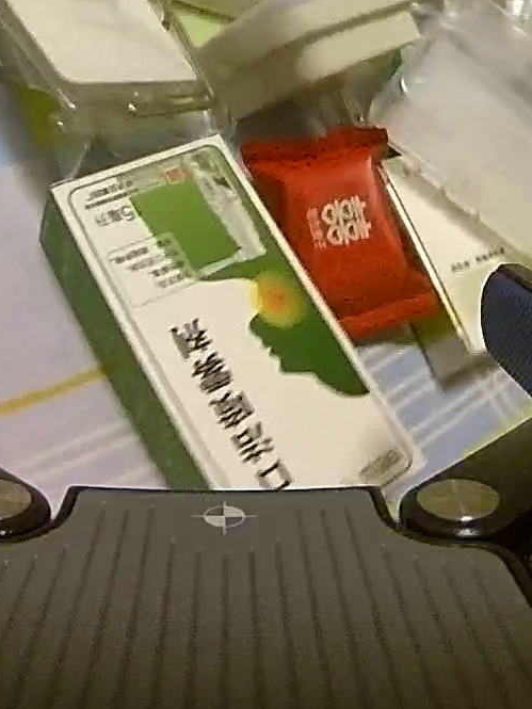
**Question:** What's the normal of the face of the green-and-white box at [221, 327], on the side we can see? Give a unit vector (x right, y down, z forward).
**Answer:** x=0.30, y=-0.29, z=-0.91

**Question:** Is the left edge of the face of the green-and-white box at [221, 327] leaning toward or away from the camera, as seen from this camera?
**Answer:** toward

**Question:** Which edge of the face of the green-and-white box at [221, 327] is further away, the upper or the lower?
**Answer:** upper

